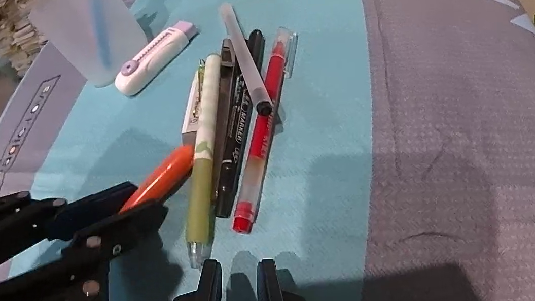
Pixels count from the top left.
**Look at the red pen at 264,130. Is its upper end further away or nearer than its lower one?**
Further away

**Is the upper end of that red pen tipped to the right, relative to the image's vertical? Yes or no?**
Yes

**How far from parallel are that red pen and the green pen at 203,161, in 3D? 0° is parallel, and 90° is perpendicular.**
12°

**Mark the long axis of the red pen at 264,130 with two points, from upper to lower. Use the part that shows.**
288,29 and 240,232

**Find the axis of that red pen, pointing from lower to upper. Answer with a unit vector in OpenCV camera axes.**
x=0.19, y=-0.85, z=0.50

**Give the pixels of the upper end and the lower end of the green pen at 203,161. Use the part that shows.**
213,54 and 196,268

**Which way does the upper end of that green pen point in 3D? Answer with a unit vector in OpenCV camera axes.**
x=-0.02, y=-0.86, z=0.50

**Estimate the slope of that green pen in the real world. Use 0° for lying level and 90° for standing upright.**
2°

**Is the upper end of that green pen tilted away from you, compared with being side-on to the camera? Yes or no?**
Yes

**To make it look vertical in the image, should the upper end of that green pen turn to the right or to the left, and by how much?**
Turn it 5° to the left

